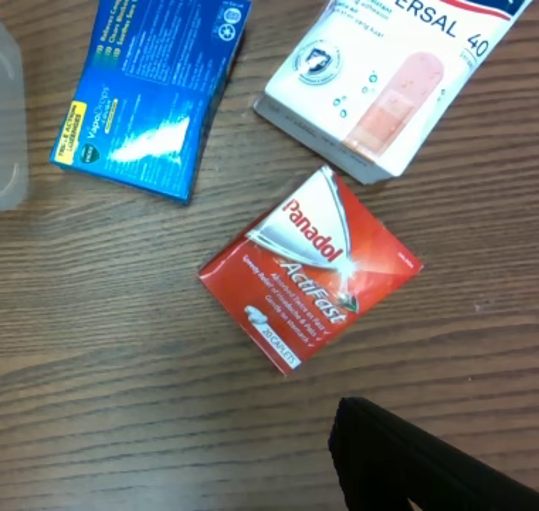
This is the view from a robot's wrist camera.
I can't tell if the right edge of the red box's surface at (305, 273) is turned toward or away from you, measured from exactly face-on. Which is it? away
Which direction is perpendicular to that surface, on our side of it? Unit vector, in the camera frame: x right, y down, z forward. x=0.12, y=0.02, z=-0.99
